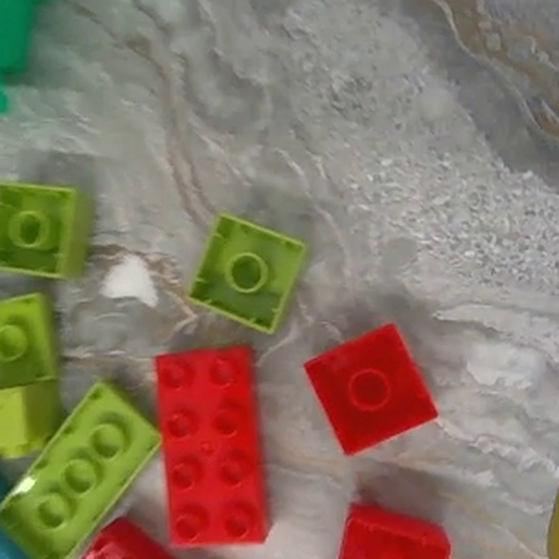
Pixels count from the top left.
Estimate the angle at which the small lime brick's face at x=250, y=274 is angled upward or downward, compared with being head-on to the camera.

1 deg upward.

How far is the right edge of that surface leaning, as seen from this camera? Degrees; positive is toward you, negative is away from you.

14

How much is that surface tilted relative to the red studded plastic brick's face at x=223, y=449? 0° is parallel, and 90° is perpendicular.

5 deg.

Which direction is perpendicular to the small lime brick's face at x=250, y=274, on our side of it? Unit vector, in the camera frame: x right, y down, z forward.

(-0.20, -0.02, -0.98)

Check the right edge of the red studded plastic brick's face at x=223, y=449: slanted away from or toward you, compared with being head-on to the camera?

Toward me.

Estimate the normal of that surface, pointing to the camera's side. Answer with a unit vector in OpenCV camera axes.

(-0.11, -0.05, -0.99)

